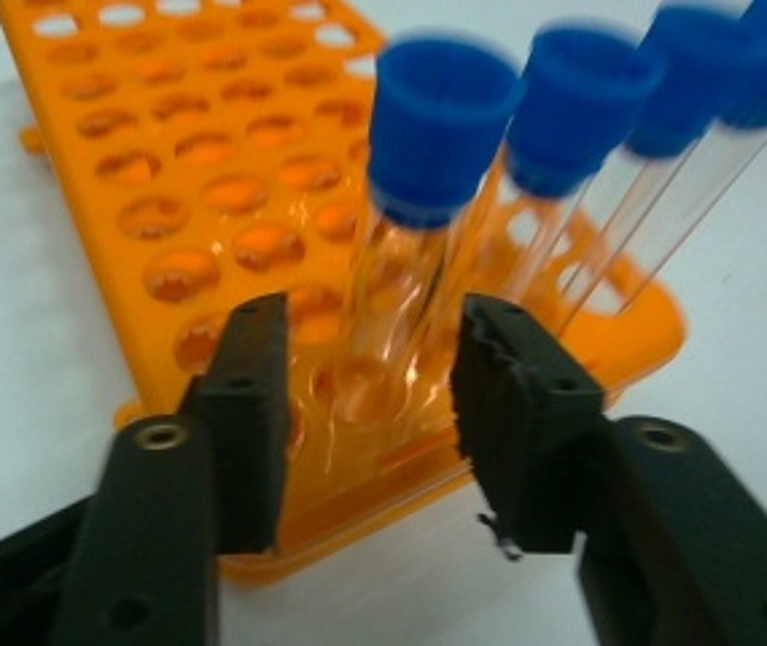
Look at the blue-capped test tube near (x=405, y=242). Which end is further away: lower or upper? Lower
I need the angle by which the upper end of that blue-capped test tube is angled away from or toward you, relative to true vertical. Toward by 5 degrees
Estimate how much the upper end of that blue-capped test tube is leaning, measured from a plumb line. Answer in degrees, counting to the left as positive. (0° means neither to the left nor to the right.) 0
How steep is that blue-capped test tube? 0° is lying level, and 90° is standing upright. 85 degrees
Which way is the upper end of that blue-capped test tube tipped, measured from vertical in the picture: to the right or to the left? Right
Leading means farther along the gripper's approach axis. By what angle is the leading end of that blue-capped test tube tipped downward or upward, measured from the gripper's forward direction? Down by 49 degrees
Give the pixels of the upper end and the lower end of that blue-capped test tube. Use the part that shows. (x=452, y=38) and (x=363, y=427)
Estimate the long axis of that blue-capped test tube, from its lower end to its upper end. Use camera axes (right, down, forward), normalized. (0.11, -0.53, -0.84)
